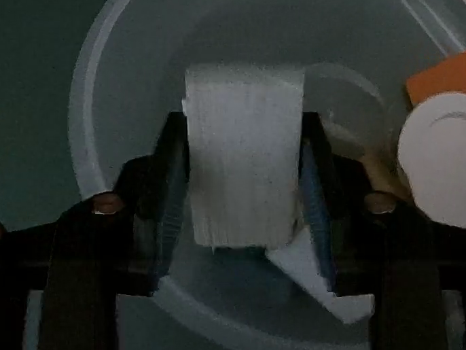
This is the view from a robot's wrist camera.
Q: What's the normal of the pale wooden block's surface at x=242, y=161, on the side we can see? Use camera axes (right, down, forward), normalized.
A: [-0.02, 0.55, -0.84]
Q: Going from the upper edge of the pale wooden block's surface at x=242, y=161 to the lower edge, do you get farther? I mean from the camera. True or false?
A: True
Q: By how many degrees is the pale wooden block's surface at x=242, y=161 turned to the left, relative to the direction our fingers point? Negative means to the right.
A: 0
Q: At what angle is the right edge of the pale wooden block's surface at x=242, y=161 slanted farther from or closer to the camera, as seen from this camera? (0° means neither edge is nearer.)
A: 0°
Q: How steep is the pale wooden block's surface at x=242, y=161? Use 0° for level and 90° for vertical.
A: 51°
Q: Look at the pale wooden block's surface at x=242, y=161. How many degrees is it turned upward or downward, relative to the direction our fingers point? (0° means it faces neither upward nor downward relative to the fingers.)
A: 5° up
